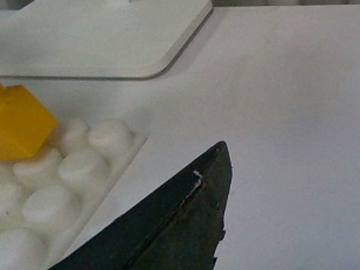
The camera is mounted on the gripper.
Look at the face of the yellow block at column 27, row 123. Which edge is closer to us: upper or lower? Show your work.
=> Normal (right, down, forward): [0.81, -0.23, -0.54]
Result: The lower edge.
